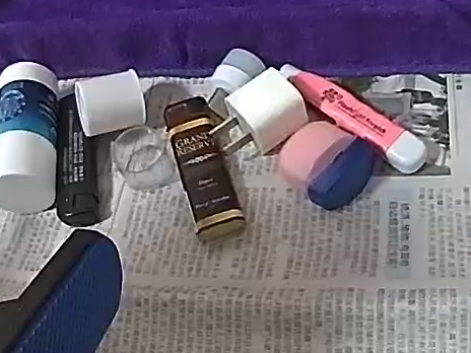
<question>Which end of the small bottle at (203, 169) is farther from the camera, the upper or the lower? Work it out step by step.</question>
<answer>Ends: lower (227, 237); upper (180, 101)
Axis, upper to lower (right, down, forward): [0.30, 0.77, -0.56]
Result: upper</answer>
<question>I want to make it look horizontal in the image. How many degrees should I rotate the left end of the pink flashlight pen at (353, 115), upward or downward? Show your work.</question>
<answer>Ends: left (280, 65); right (426, 163)
Result: turn it 34° down</answer>
